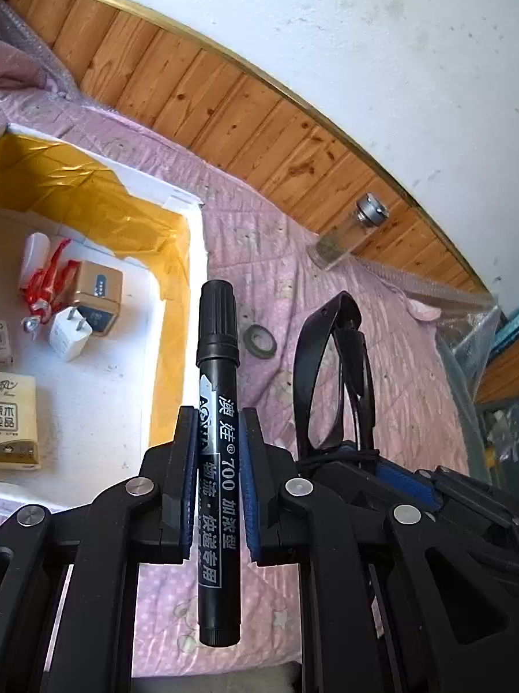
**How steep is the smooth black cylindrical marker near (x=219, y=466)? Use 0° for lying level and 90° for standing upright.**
9°

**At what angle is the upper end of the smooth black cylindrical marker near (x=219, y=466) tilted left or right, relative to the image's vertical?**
0°

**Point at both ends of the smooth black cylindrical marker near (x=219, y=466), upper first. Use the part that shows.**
(x=218, y=280) and (x=219, y=647)

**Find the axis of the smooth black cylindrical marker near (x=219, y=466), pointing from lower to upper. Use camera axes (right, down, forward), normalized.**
[-0.06, -0.92, 0.39]

